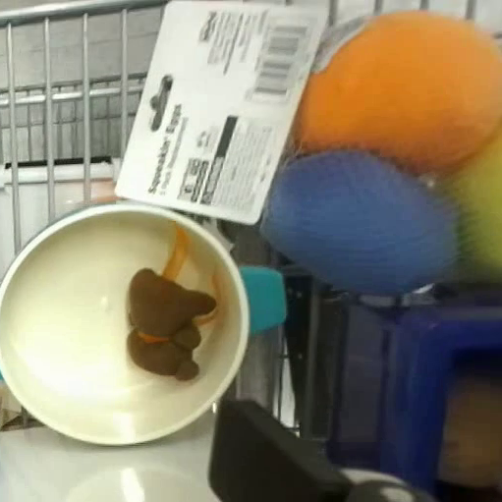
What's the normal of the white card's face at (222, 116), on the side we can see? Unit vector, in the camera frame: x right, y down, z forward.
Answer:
x=-0.20, y=0.01, z=-0.98
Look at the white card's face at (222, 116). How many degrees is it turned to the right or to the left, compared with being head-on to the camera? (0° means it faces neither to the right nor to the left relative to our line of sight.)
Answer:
14 degrees to the left.
